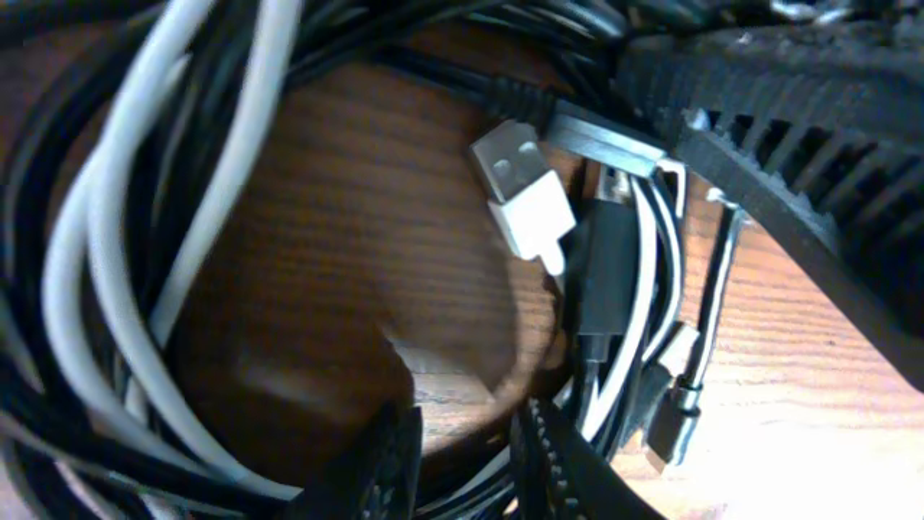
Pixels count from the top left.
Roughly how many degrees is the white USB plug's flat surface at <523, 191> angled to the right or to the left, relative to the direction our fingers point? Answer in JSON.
{"direction": "right", "degrees": 24}
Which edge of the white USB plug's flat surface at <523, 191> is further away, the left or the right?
Right
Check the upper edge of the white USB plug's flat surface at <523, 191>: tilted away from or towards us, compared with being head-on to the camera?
Towards
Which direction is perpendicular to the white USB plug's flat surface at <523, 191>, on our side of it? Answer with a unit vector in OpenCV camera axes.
(0.40, 0.26, -0.88)
